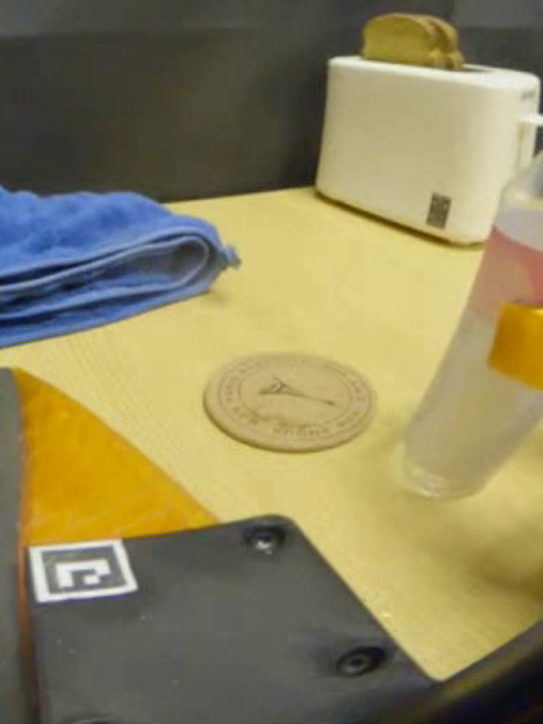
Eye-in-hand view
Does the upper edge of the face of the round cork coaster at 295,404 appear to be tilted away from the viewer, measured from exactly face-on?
yes
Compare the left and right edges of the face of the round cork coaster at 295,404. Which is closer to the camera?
left
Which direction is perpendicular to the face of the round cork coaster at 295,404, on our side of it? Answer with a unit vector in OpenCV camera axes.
[0.16, -0.81, -0.57]
